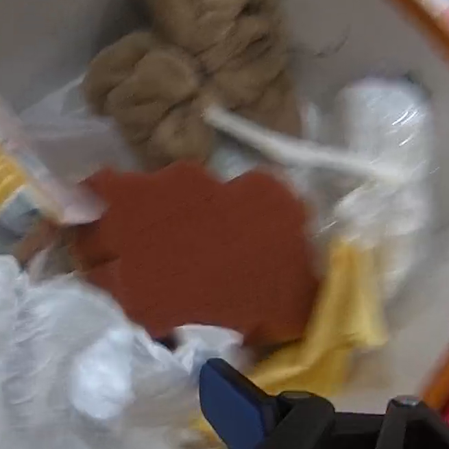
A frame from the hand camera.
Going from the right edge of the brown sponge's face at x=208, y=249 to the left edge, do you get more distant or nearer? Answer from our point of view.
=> nearer
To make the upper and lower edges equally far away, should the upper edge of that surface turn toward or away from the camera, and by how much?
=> turn it toward the camera by 7 degrees
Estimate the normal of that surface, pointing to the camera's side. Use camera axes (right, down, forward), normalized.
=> [0.54, -0.15, -0.83]
